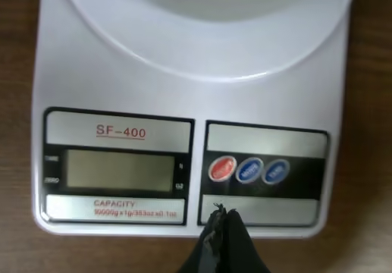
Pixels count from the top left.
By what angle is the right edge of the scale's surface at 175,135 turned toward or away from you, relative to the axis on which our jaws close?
9° away.
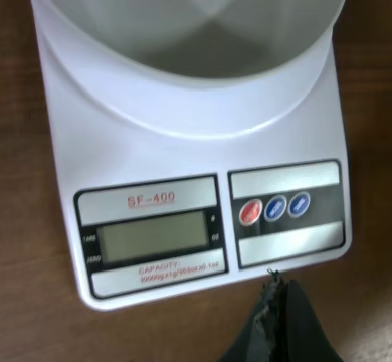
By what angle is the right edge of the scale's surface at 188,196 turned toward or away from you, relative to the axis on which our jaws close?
19° away.
